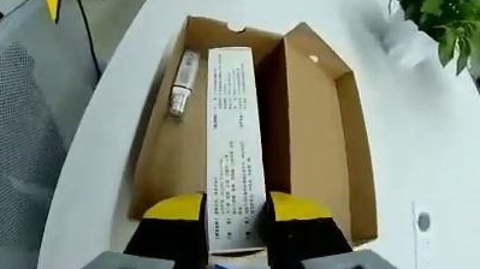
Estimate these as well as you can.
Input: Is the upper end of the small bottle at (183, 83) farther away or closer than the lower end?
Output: Farther away.
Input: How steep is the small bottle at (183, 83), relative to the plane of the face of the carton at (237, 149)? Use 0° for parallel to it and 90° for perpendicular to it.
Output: 1 deg.
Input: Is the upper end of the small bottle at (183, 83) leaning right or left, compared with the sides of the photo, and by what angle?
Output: 17 deg right.
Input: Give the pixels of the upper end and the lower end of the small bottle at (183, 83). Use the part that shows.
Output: (193, 51) and (174, 116)
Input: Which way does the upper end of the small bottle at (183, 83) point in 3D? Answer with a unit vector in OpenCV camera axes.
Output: (0.13, -0.91, 0.39)
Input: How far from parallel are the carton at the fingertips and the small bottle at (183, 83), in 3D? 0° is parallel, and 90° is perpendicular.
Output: 10 deg.
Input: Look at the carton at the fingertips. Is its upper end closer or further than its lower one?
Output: Further.
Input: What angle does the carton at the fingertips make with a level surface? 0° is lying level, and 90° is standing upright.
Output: 2 deg.
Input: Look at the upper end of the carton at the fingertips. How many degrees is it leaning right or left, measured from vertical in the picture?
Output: 1 deg left.
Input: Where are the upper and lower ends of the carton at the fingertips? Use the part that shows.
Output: (232, 47) and (237, 255)
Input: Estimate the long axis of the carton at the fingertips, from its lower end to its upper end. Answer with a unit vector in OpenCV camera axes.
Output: (-0.03, -0.91, 0.40)
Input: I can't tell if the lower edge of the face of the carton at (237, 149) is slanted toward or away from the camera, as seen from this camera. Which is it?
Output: Toward.
